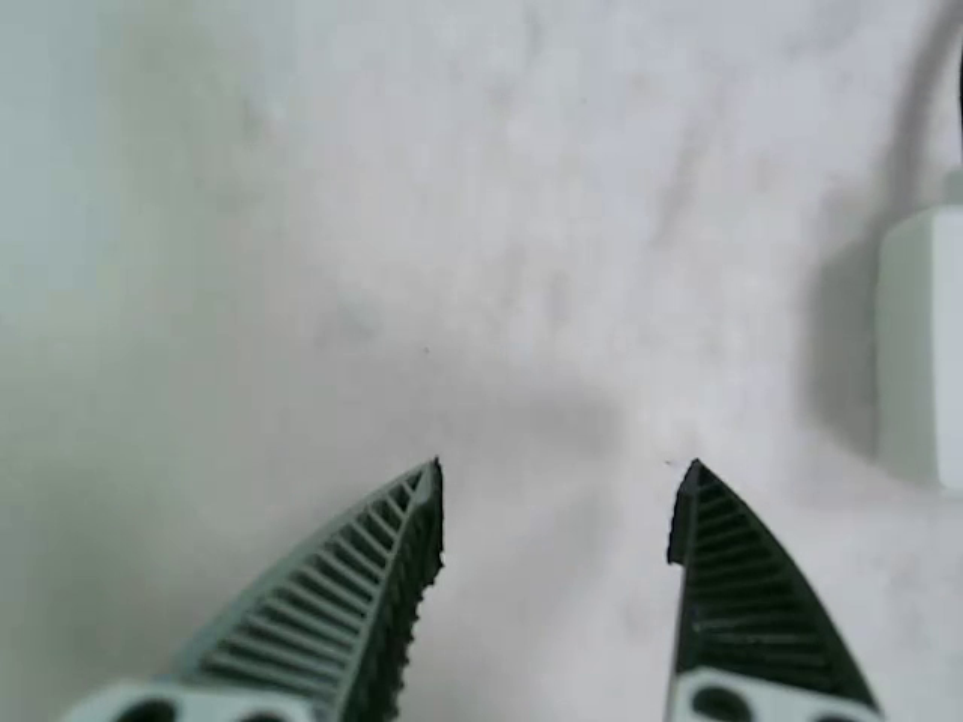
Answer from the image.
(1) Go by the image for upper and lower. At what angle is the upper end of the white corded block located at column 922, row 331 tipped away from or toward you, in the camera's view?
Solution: 1° toward
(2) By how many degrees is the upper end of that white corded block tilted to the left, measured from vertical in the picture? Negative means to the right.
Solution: -2
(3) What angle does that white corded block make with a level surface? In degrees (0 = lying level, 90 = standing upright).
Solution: 4°
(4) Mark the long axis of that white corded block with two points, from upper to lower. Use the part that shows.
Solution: column 926, row 174 and column 917, row 486
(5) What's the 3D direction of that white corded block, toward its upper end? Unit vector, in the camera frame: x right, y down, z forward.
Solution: (0.00, -1.00, -0.05)
